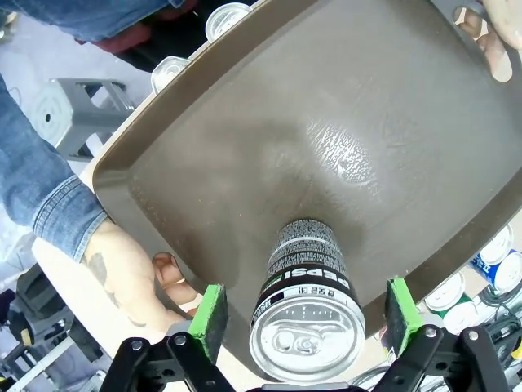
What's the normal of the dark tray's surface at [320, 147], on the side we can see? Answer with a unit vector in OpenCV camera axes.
[-0.13, 0.20, -0.97]

